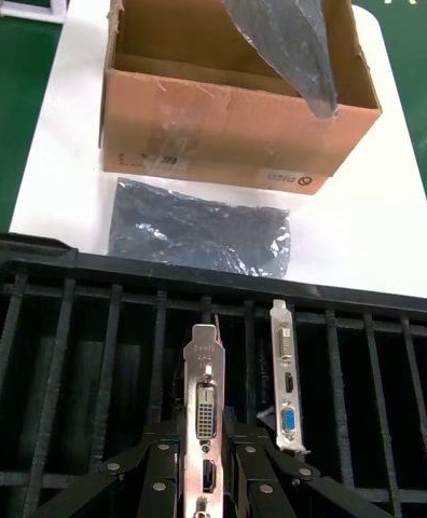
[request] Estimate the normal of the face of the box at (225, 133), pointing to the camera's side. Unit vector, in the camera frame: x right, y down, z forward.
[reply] [0.04, 0.90, -0.44]
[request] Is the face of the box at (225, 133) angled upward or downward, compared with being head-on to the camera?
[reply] Down.
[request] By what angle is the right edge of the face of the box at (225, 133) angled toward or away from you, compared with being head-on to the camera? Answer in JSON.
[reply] {"direction": "away", "degrees": 5}
